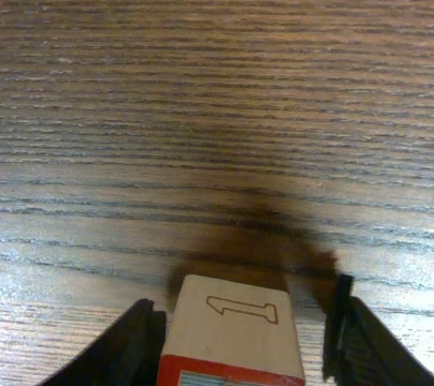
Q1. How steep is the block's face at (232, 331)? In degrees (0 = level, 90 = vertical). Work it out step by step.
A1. Normal (right, down, forward): (0.14, -0.92, -0.36)
Up: (-0.08, 0.32, -0.94)
Result: 88°

